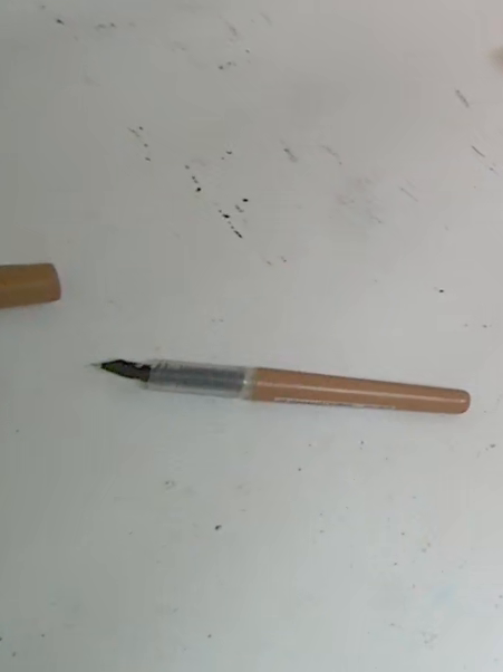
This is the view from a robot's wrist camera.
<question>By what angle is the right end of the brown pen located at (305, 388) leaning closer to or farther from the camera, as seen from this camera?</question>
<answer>7 degrees farther</answer>
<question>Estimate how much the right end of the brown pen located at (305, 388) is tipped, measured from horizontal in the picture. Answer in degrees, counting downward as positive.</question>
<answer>5</answer>
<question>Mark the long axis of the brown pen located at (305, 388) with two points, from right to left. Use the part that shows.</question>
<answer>(469, 403) and (99, 369)</answer>
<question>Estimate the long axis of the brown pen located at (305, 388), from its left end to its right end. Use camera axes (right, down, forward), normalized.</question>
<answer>x=0.98, y=0.16, z=0.06</answer>
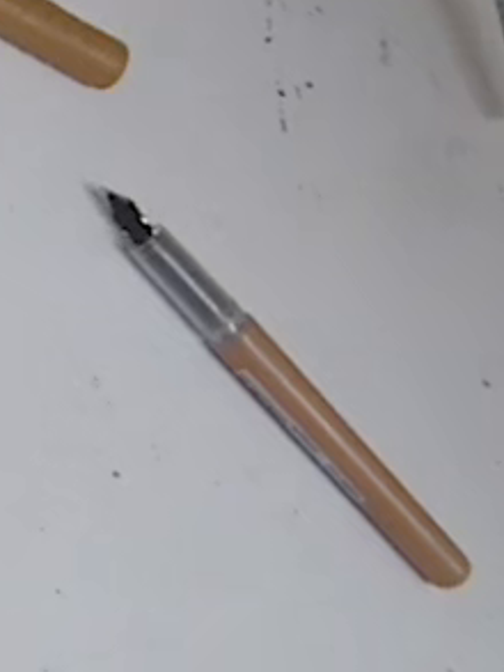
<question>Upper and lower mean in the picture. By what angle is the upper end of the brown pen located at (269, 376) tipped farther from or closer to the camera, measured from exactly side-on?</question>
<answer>20 degrees closer</answer>
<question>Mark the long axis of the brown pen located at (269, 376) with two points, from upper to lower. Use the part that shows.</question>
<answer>(98, 191) and (462, 584)</answer>
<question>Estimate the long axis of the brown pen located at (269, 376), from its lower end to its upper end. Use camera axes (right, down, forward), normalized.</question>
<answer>x=-0.62, y=-0.72, z=-0.32</answer>
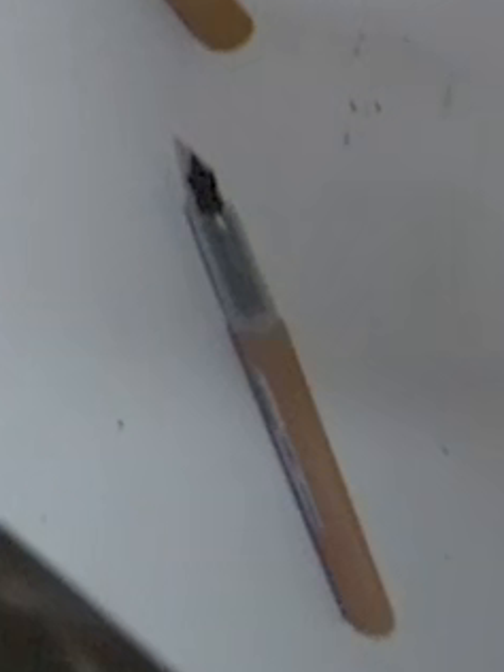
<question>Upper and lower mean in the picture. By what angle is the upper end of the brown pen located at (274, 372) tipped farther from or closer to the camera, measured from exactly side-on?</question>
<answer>27 degrees closer</answer>
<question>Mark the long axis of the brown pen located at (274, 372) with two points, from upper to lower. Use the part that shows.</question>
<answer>(183, 142) and (377, 635)</answer>
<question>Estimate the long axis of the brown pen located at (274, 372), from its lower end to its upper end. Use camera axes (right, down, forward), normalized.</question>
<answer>x=-0.24, y=-0.87, z=-0.43</answer>
